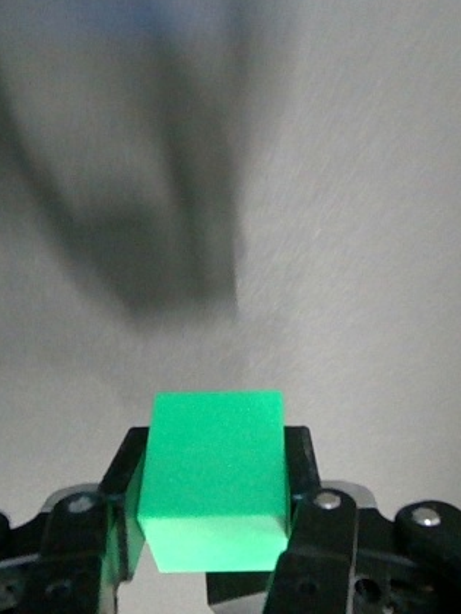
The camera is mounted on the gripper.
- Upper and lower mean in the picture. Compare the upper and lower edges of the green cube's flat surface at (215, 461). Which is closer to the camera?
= Lower.
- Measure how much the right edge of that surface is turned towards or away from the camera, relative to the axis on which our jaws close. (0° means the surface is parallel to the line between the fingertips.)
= 0 deg.
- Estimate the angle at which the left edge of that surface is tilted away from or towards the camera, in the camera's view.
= 4 deg away.
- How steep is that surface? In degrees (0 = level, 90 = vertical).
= 87 deg.
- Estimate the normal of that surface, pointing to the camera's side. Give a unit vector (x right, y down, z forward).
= x=-0.04, y=-0.69, z=-0.72
